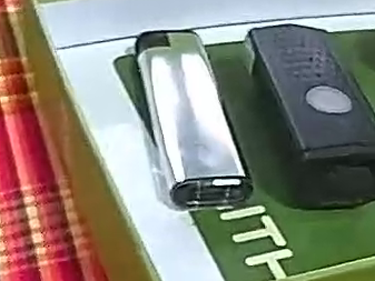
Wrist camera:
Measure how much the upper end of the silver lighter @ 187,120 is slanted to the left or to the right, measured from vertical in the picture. 13 deg to the left
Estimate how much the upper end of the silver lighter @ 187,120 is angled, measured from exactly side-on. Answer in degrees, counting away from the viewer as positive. 51
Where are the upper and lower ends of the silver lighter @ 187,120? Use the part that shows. 165,28 and 209,213
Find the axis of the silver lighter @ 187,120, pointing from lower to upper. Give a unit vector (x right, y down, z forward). [-0.15, -0.65, 0.74]
